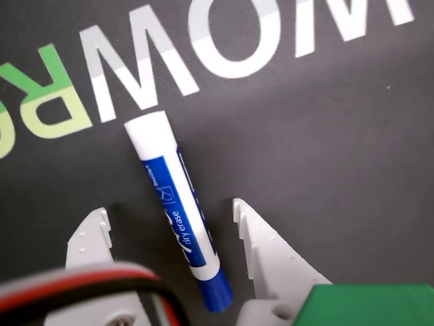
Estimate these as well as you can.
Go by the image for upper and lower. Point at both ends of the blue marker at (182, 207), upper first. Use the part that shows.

(144, 115) and (224, 309)

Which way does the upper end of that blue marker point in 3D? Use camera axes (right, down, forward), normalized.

x=-0.29, y=-0.90, z=-0.34

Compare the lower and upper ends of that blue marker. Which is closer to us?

Upper

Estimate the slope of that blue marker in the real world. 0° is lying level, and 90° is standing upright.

2 degrees

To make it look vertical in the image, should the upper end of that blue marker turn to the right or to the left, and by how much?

Turn it right by 22 degrees

